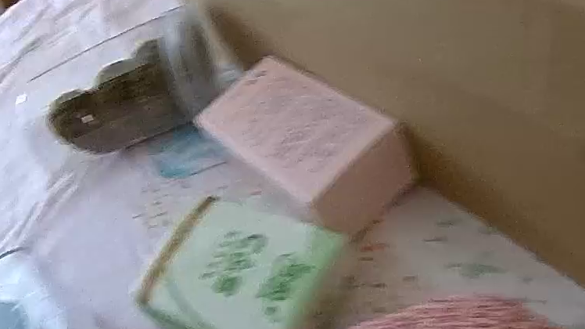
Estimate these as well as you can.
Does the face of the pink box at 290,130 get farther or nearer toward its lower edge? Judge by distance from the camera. Nearer.
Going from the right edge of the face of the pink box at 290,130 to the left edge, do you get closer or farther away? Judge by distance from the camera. Farther away.
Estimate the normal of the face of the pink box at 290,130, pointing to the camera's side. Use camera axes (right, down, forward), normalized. [-0.42, -0.61, -0.67]
